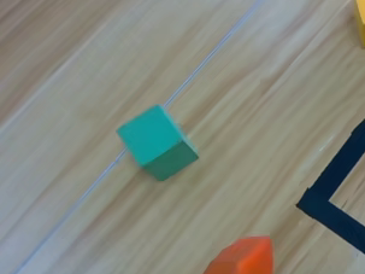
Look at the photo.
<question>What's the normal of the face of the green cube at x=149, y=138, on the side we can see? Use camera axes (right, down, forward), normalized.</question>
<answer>(-0.33, -0.37, -0.87)</answer>
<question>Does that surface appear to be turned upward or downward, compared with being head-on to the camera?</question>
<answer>up</answer>
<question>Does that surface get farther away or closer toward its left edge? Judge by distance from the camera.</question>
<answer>farther away</answer>
